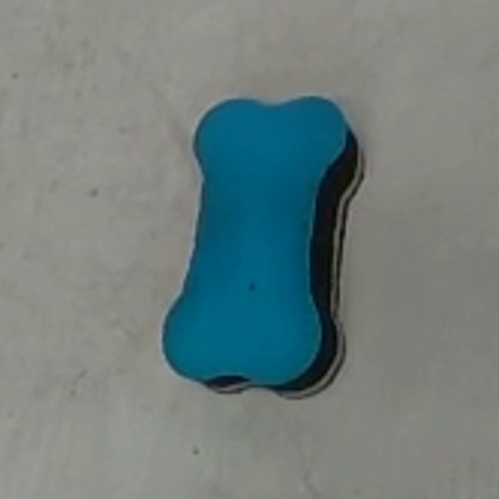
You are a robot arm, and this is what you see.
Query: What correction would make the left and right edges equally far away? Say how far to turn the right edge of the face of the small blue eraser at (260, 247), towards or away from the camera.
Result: Turn it away from the camera by 16 degrees.
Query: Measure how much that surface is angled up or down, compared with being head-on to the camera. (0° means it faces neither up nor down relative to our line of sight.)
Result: Up by 20 degrees.
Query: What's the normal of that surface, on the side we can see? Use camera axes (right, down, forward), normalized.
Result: [-0.27, -0.33, -0.90]
